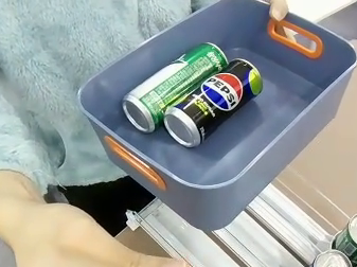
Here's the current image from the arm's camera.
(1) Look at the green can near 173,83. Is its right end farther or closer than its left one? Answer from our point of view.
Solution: farther
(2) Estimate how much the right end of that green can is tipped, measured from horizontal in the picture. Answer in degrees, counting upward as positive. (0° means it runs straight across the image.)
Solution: 39
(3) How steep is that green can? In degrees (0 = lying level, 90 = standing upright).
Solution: 1°
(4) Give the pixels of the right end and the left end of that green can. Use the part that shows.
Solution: 219,47 and 129,120
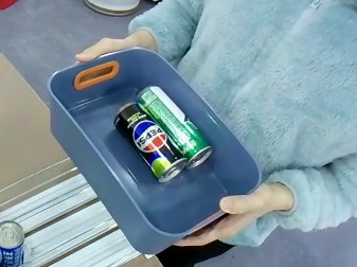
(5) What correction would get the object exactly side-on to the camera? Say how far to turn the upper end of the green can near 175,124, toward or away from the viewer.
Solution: turn it 19° toward the viewer
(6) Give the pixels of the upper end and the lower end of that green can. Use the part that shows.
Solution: 144,88 and 205,161
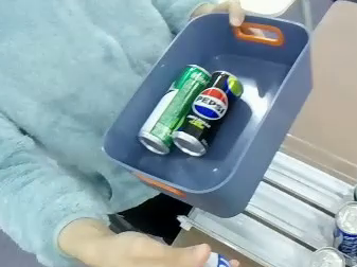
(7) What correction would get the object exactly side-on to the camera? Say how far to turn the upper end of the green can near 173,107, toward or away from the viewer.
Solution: turn it 18° toward the viewer
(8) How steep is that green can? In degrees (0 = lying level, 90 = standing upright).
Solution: 4°
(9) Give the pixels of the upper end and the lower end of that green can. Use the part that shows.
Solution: 200,66 and 146,148
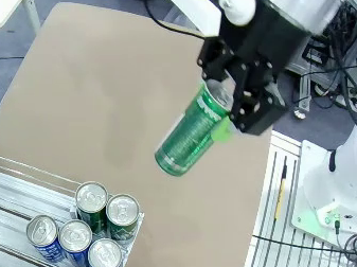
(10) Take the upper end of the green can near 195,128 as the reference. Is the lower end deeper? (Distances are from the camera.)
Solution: yes
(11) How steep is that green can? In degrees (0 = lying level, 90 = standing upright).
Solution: 64°
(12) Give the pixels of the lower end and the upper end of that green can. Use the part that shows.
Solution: 166,171 and 224,85
